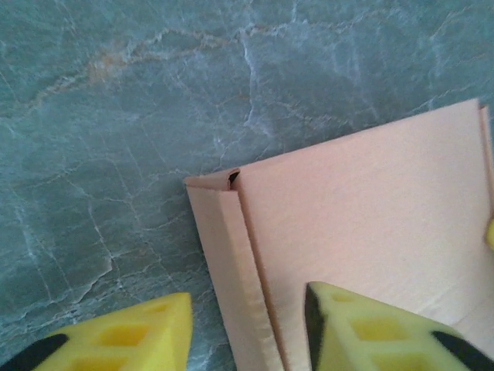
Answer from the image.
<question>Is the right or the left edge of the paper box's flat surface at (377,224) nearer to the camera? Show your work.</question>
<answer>Normal (right, down, forward): x=0.46, y=0.01, z=-0.89
Result: left</answer>
